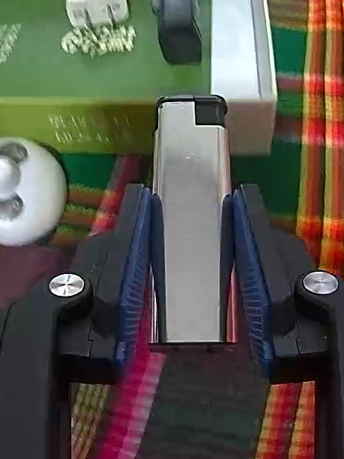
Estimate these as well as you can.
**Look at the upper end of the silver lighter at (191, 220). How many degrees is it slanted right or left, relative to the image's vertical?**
2° left.

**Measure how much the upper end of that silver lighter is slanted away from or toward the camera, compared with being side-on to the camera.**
23° away.

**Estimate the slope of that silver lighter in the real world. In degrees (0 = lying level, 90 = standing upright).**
5°.

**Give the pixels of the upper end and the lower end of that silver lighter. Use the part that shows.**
(186, 95) and (197, 344)

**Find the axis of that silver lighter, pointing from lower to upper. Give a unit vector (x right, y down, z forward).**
x=-0.02, y=-0.94, z=0.34

